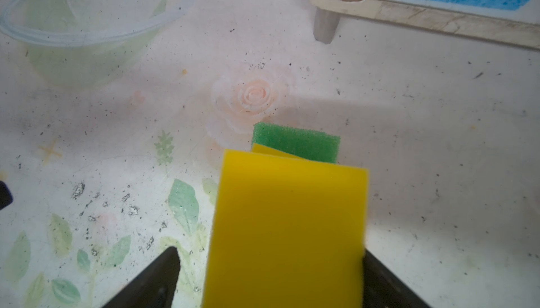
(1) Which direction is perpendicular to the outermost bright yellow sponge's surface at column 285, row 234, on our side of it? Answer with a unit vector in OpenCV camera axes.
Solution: (-0.07, -0.14, -0.99)
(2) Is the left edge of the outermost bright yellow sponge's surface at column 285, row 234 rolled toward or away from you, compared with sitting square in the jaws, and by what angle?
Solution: 6 degrees away from me
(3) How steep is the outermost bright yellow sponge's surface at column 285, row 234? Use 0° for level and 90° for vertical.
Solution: 1 degree
